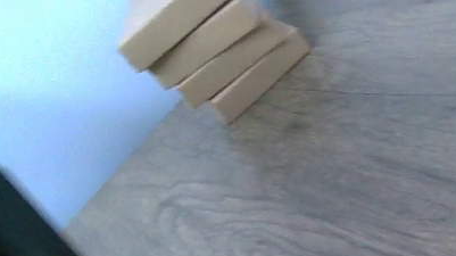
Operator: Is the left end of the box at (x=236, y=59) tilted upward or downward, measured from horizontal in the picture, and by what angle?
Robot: Down by 38°
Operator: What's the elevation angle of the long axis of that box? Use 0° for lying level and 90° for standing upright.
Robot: 2°
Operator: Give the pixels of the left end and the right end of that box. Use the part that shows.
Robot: (x=185, y=99) and (x=288, y=18)
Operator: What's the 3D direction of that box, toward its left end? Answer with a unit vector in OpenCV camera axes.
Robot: [-0.78, 0.60, 0.16]
